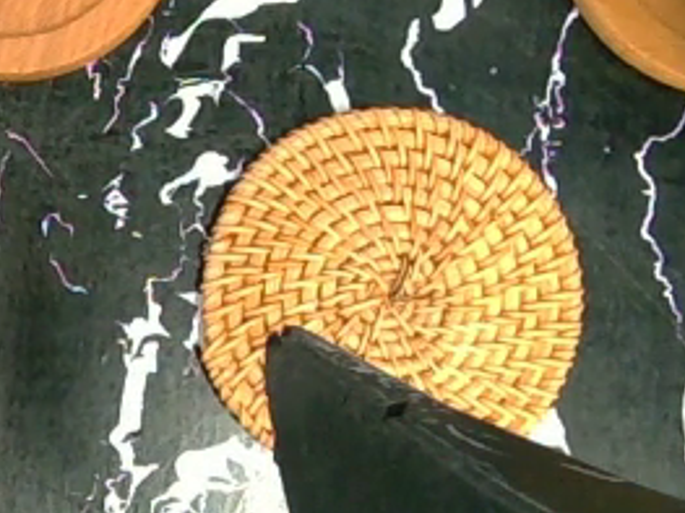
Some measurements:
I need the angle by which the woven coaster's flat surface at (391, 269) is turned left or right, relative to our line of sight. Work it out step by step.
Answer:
Normal (right, down, forward): [0.29, -0.03, -0.96]
Result: 19° right
